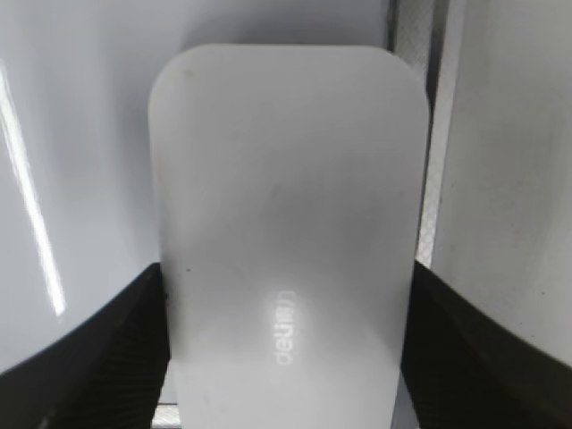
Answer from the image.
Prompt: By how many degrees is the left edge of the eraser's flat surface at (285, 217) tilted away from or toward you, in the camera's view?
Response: 1 degree away

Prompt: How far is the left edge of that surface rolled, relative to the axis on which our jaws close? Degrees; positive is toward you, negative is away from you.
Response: -2

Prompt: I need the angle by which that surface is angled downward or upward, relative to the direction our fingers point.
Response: 7 degrees up

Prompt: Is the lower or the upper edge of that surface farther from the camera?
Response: lower

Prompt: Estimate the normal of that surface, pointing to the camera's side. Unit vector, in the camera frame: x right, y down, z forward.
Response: (-0.01, 0.34, -0.94)

